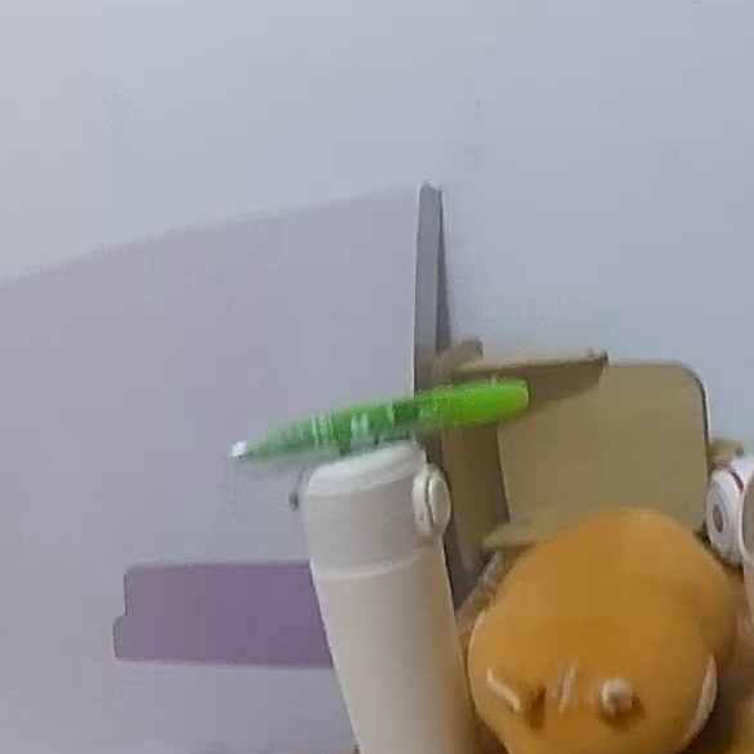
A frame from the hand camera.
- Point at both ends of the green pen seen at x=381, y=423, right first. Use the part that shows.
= x=532, y=395 and x=233, y=456
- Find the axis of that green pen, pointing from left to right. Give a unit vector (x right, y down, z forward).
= (0.98, -0.15, 0.14)
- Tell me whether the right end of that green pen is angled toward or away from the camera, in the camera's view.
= Away from the camera
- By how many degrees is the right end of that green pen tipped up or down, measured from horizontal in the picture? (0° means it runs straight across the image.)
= Up by 11°
